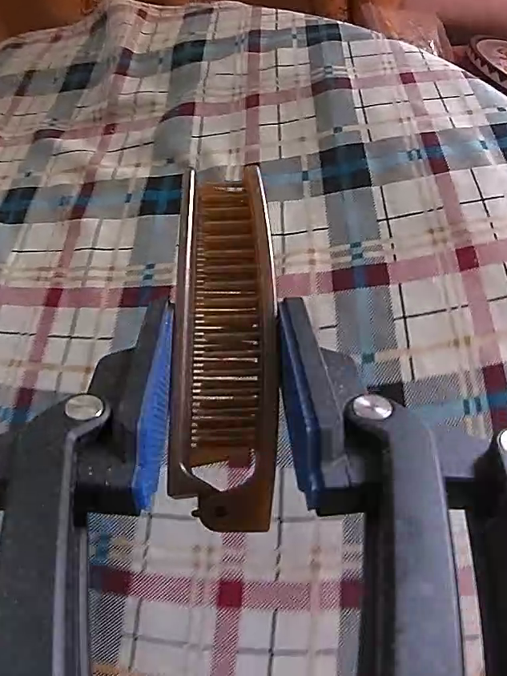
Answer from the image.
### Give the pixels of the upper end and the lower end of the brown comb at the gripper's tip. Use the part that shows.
(226, 165) and (222, 532)

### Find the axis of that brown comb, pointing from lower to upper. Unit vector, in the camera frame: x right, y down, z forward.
x=-0.01, y=-0.96, z=0.28

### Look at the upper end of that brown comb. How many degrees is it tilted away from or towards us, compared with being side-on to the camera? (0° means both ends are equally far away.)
Away by 17°

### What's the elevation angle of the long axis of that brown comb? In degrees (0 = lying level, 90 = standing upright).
8°

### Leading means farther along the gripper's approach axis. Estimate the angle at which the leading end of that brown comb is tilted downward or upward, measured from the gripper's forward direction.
Up by 41°

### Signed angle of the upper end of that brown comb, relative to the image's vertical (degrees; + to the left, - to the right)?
-1

